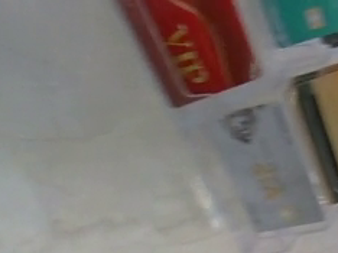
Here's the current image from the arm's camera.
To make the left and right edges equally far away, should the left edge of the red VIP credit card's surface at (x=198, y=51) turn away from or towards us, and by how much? turn it towards us by 7 degrees
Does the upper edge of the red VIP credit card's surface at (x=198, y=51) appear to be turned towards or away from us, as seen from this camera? towards
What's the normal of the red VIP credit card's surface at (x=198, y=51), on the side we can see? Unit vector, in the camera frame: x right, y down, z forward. [-0.16, 0.33, -0.93]
